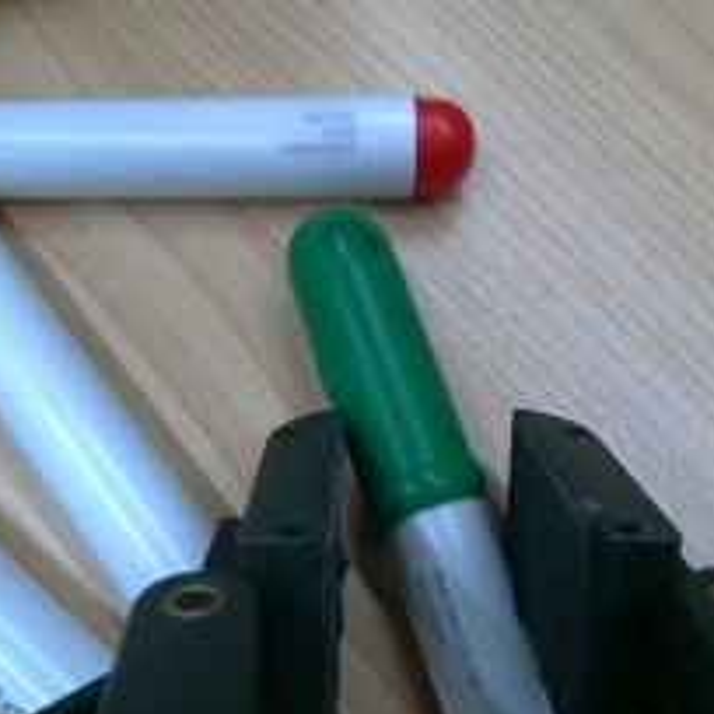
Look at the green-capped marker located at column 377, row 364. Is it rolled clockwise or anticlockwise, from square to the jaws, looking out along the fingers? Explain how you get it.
Ends: upper column 317, row 212; lower column 435, row 513
Axis, lower to upper (right, down, forward): [-0.34, -0.88, 0.33]
Fingers: [0.00, -0.23, 0.97]
Result: anticlockwise

